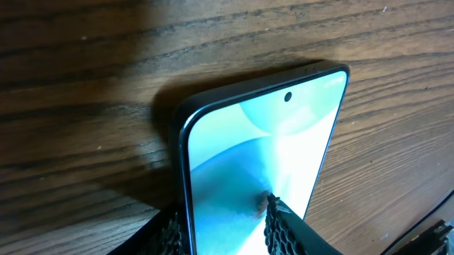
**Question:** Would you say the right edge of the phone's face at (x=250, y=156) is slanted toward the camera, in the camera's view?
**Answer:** no

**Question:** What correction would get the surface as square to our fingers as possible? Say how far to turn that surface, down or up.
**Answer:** turn it up by 5°

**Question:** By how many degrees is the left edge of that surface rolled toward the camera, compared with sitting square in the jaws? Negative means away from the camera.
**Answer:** 30

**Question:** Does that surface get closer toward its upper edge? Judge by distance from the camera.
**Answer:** yes

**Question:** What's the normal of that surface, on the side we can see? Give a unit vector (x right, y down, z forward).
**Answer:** [0.49, 0.45, -0.74]

